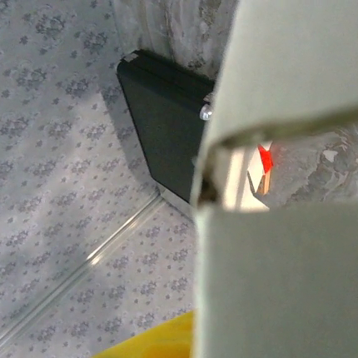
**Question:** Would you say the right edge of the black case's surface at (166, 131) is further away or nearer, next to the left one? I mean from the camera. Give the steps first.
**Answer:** Normal (right, down, forward): (-0.68, 0.63, -0.38)
Result: nearer

